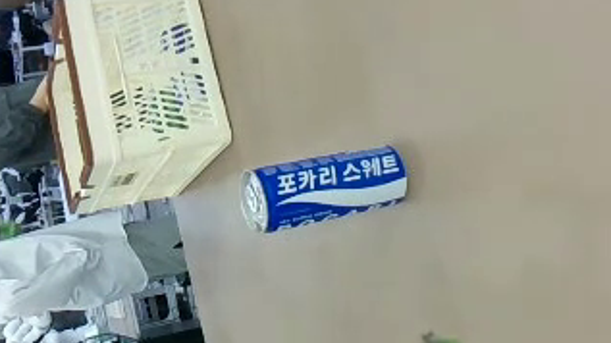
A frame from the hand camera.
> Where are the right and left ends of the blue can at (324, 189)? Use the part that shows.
(407, 175) and (242, 204)
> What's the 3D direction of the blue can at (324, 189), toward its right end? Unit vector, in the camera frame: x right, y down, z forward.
(0.95, -0.16, 0.28)
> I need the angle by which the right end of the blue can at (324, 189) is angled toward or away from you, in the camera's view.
18° away
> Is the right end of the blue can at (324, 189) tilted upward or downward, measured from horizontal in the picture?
Up
